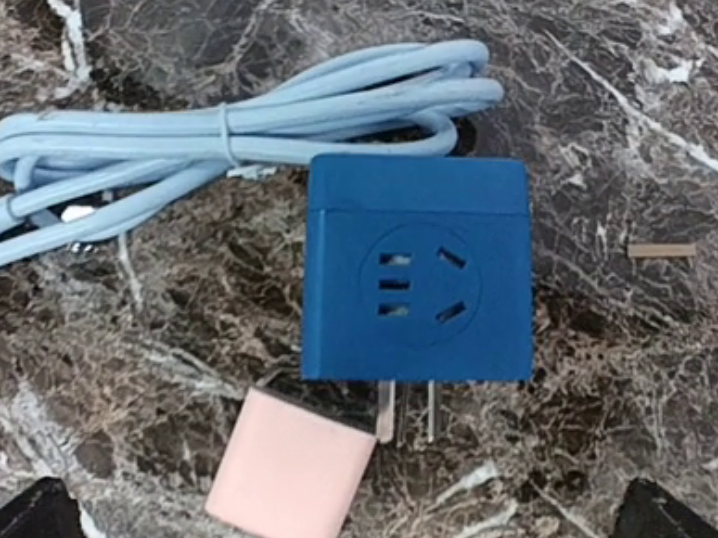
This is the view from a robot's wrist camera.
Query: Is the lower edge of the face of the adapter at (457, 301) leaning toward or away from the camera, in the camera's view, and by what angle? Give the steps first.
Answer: Normal (right, down, forward): (0.03, -0.13, -0.99)
Result: Toward the camera by 5 degrees.
